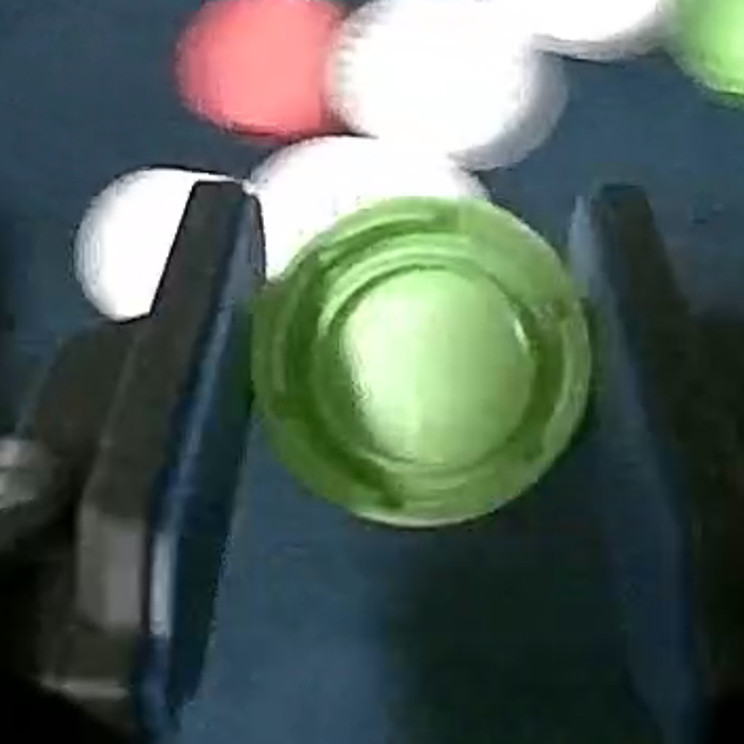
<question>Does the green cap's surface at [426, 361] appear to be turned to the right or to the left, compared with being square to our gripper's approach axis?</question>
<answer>Left.</answer>
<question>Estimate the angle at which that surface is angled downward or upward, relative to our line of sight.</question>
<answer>Down by 4°.</answer>
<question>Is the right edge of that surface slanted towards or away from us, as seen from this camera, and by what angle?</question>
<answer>Towards by 7°.</answer>
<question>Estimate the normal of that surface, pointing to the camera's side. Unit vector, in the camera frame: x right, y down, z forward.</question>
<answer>x=-0.16, y=0.07, z=-0.99</answer>
